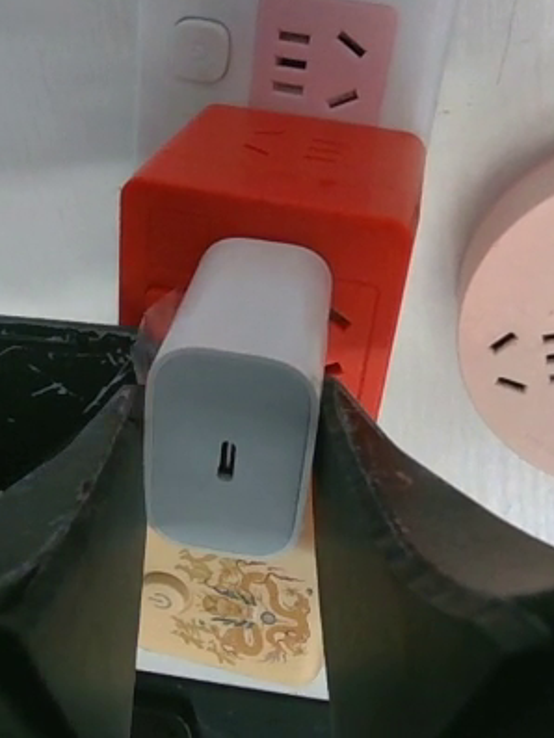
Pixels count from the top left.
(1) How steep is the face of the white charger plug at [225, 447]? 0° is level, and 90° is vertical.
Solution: 8°.
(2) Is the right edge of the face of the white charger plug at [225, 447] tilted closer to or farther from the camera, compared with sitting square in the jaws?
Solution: Closer.
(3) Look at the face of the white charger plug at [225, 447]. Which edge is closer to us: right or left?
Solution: Right.
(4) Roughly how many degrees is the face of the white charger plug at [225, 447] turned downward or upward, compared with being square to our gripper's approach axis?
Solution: 27° up.
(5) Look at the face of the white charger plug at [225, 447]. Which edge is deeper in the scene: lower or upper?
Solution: Lower.
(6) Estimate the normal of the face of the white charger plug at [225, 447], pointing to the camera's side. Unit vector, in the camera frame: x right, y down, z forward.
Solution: [-0.12, 0.47, -0.87]
